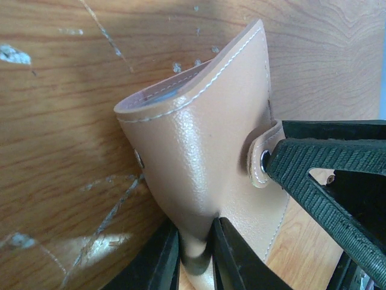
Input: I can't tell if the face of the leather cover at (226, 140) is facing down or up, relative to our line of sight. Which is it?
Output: Down
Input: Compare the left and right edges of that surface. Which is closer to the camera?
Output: Left
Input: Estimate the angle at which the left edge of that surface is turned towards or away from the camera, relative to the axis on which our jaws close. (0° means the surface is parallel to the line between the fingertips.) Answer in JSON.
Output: {"direction": "towards", "degrees": 48}
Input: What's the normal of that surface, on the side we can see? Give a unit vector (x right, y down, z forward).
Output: [0.74, 0.13, -0.66]
